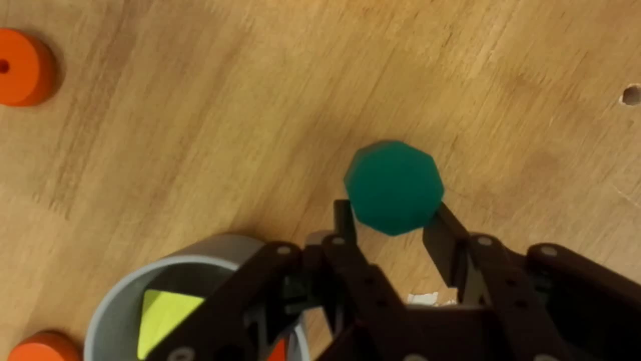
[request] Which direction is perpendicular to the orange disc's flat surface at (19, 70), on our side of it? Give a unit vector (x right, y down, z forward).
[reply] x=-0.05, y=0.12, z=-0.99
